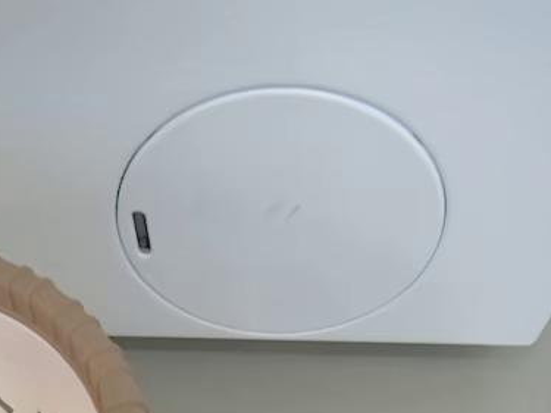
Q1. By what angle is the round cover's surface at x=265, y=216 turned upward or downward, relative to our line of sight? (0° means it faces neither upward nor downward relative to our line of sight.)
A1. down by 39 deg

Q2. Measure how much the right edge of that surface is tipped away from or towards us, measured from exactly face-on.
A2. towards by 3 deg

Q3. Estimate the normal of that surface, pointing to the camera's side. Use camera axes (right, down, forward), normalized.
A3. x=-0.03, y=0.62, z=-0.78

